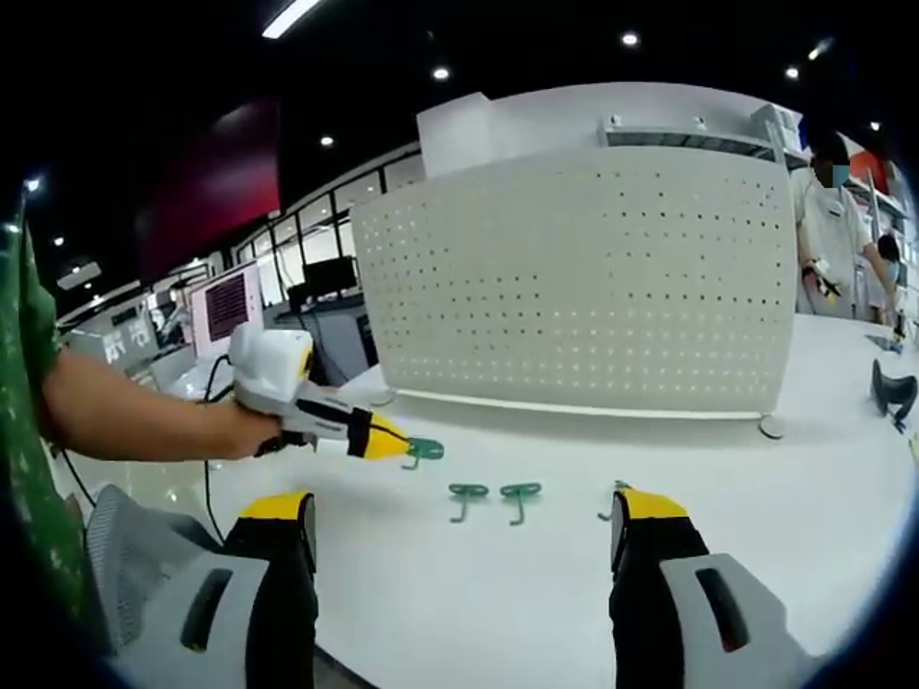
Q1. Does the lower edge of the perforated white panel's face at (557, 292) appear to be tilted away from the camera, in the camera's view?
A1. Yes

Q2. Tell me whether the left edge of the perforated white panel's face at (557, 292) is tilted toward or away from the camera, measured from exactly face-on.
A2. Away

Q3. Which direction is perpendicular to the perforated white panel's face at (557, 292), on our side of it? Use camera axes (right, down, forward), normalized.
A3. (-0.45, 0.34, -0.82)

